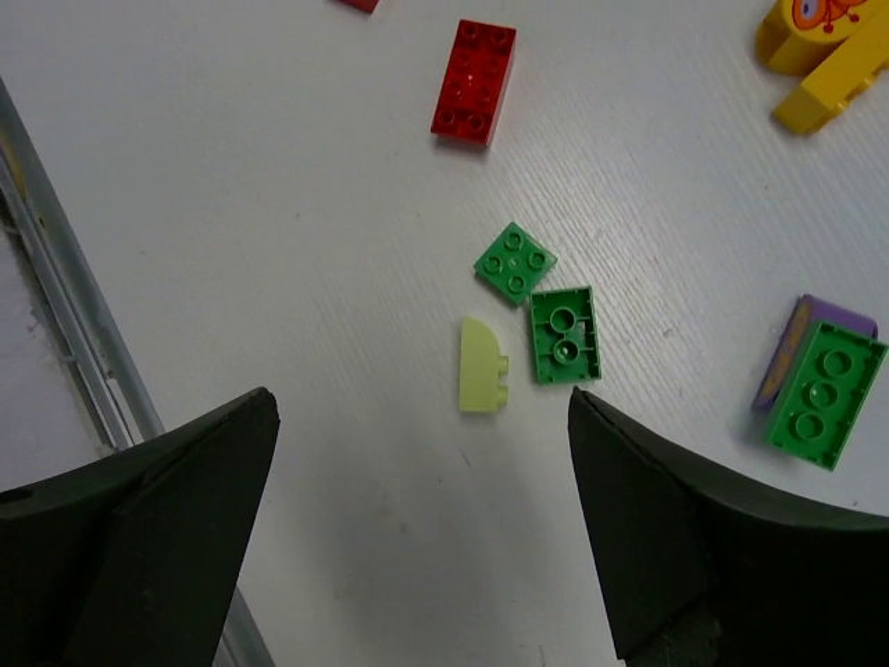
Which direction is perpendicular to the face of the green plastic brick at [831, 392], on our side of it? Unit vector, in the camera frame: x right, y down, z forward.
x=-0.24, y=-0.09, z=-0.97
